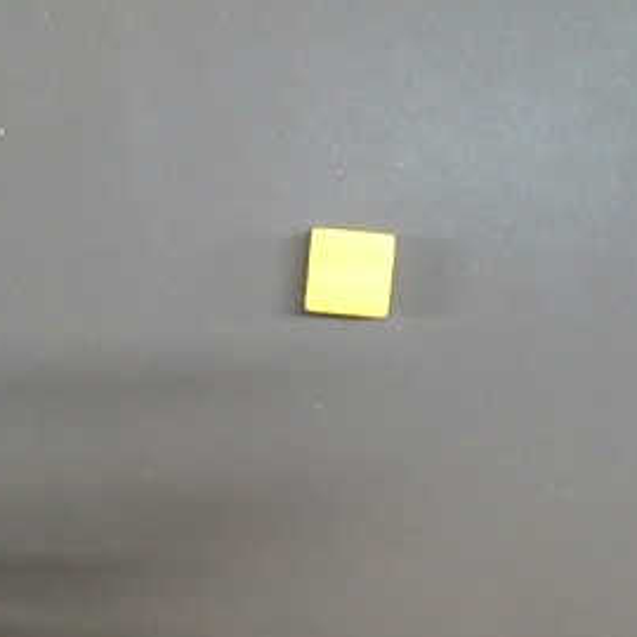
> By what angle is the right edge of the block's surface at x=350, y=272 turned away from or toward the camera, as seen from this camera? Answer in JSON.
{"direction": "none", "degrees": 0}
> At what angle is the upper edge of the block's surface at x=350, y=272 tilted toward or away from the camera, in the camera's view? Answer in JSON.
{"direction": "none", "degrees": 0}
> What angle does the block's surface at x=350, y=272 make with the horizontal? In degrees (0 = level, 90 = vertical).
2 degrees
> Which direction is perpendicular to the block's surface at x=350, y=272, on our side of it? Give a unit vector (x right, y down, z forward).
(-0.03, 0.05, -1.00)
